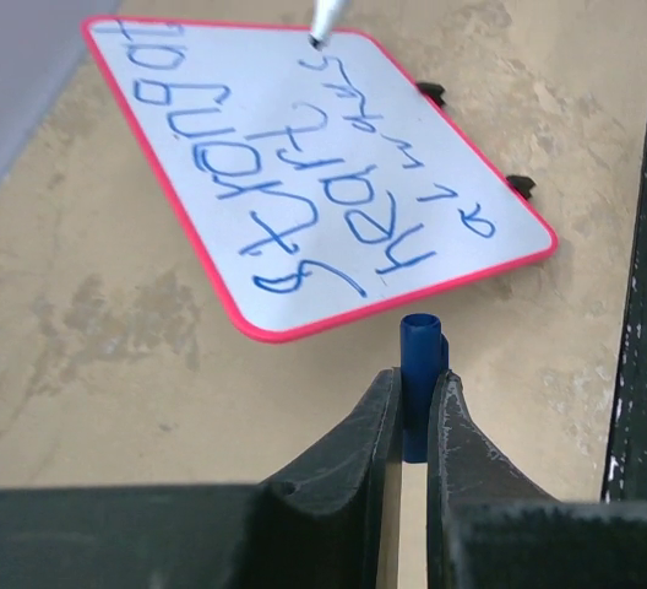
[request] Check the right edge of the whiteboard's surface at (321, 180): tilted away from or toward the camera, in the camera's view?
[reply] away from the camera
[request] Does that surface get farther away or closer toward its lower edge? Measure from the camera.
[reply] closer
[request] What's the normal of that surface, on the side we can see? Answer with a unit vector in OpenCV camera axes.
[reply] x=0.18, y=-0.64, z=-0.75
